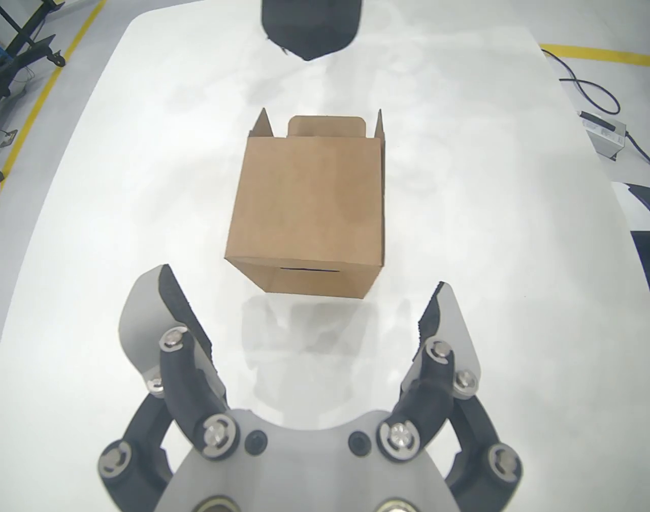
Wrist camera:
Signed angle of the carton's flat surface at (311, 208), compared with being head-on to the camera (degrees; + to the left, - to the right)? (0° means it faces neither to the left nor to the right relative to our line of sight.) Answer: 5
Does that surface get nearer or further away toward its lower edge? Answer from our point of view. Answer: nearer
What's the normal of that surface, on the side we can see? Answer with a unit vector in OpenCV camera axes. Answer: (-0.02, -0.36, -0.93)
